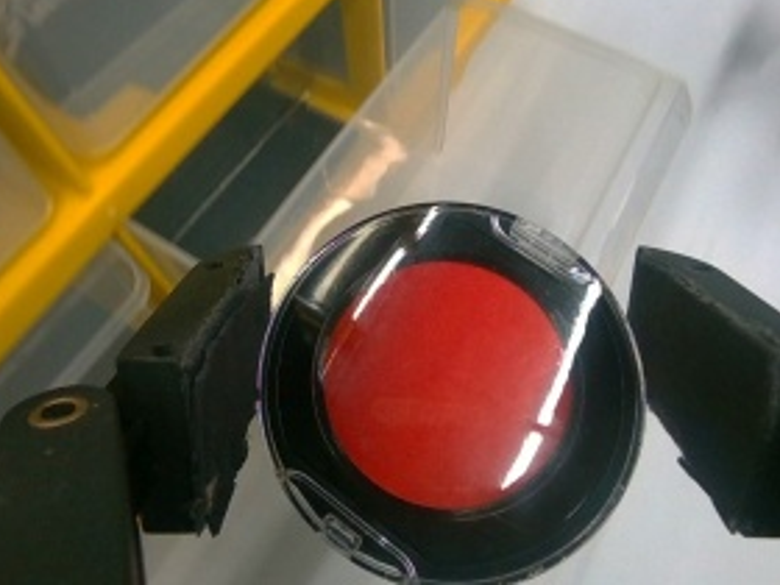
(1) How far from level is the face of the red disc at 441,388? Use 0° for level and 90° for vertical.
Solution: 6°.
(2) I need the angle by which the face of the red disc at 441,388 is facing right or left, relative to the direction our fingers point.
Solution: Right by 1°.
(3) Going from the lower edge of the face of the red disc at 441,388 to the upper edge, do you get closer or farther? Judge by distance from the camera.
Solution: Farther.
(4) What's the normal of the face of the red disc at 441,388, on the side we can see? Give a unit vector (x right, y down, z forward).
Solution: (0.00, -0.33, -0.94)
